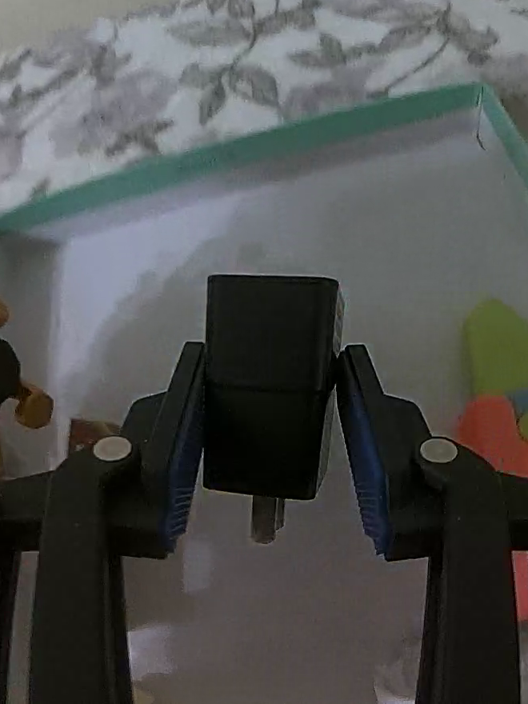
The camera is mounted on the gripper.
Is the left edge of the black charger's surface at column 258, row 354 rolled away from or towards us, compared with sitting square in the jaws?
away
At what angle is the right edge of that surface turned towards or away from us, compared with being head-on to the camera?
towards by 12 degrees
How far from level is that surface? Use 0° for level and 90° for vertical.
23 degrees
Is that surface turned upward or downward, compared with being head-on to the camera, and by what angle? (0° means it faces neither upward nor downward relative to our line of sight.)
down by 7 degrees
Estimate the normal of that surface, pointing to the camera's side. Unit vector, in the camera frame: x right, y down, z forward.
(-0.20, 0.11, -0.97)
